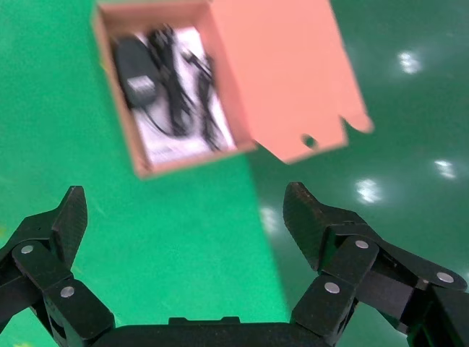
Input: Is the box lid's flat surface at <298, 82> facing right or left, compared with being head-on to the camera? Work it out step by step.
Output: Normal (right, down, forward): (0.44, -0.12, -0.89)
Result: Right
